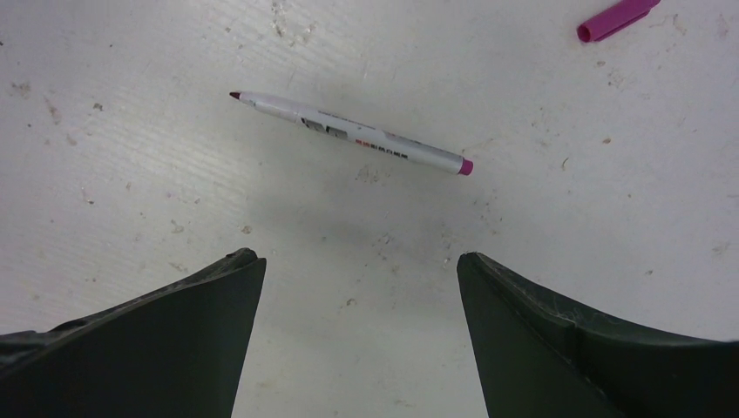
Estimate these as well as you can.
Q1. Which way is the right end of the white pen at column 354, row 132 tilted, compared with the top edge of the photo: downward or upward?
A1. down

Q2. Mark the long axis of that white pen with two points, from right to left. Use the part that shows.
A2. column 472, row 170 and column 230, row 92

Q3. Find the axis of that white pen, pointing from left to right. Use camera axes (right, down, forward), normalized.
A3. (0.95, 0.28, 0.17)

